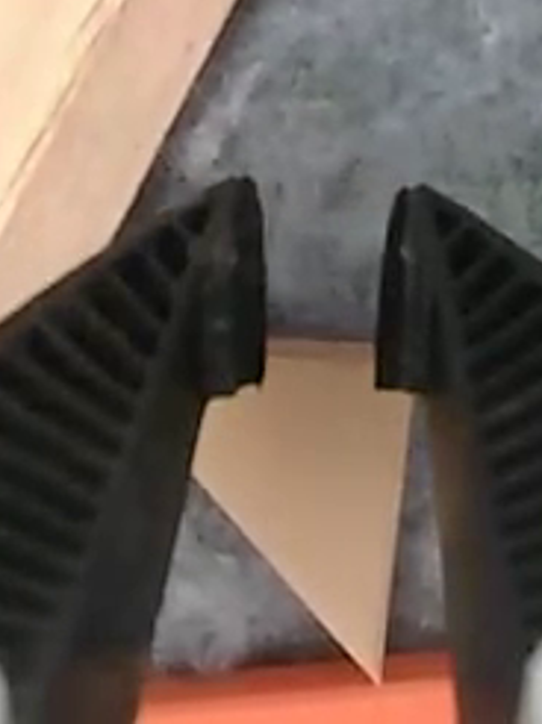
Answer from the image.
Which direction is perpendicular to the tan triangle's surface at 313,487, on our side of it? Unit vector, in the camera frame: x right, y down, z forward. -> [0.07, 0.33, -0.94]
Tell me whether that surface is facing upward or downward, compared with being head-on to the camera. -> Down
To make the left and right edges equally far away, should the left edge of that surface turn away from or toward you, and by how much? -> Turn it away from me by 6 degrees
